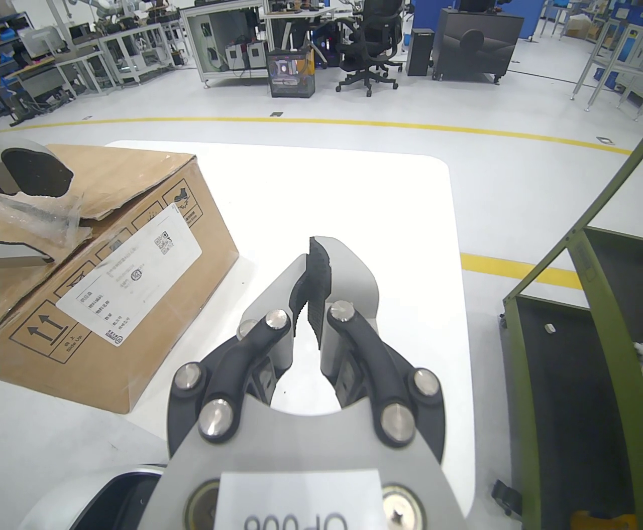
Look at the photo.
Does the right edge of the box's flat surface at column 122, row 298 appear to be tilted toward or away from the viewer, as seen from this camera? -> Away from the viewer.
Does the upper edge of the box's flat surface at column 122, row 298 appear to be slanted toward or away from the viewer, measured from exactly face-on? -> Toward the viewer.
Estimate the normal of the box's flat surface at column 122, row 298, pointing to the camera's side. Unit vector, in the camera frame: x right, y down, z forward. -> (0.94, 0.23, -0.25)
